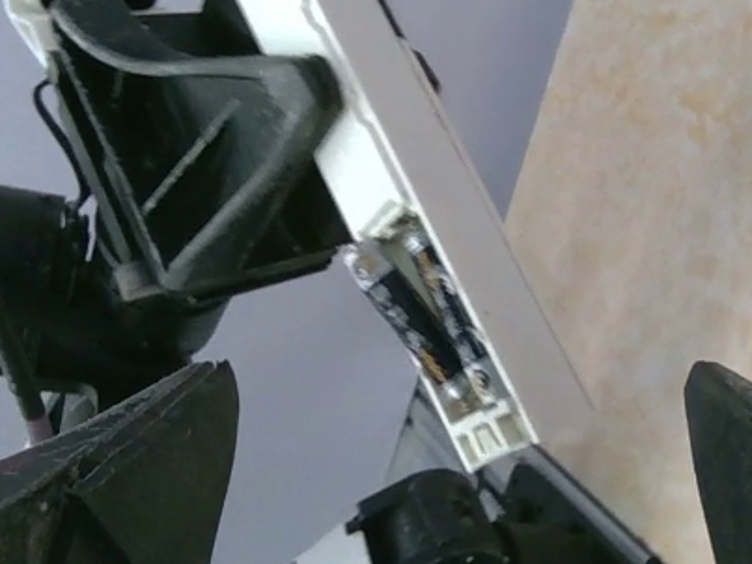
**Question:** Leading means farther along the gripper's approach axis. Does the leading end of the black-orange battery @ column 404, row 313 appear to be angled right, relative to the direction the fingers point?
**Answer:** No

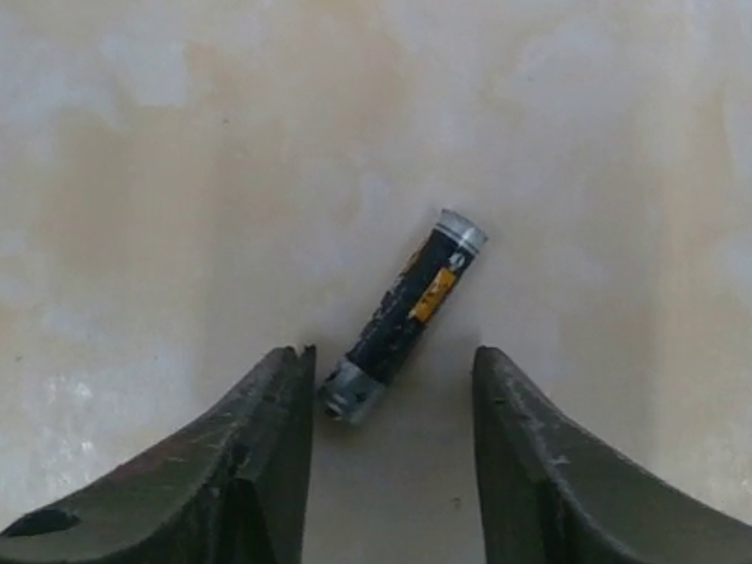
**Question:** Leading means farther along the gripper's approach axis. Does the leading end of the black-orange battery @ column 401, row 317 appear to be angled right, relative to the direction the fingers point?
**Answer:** Yes

